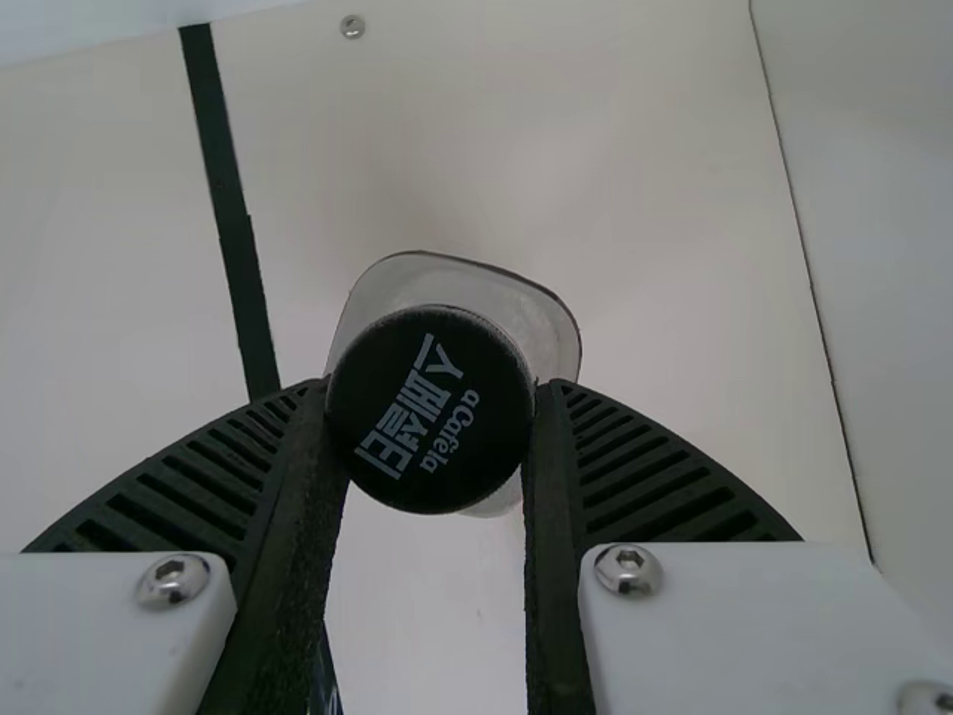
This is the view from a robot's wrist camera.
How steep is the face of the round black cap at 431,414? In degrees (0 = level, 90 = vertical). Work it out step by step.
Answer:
Normal (right, down, forward): (-0.06, 0.15, -0.99)
Up: (0.00, -0.04, -1.00)
Result: 11 degrees.
